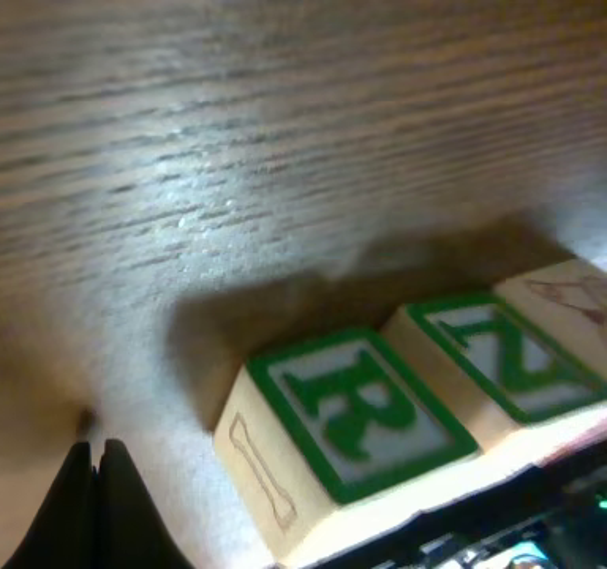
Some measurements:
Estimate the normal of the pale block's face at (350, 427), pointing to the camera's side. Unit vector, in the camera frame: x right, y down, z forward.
[0.30, -0.66, -0.69]
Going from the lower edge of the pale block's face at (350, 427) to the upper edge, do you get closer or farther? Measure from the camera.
farther
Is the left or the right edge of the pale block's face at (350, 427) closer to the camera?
the left edge
